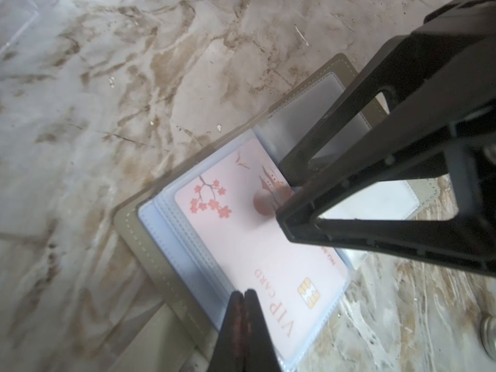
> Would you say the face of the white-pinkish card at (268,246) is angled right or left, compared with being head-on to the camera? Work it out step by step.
Normal (right, down, forward): (0.41, -0.22, -0.88)
Result: right
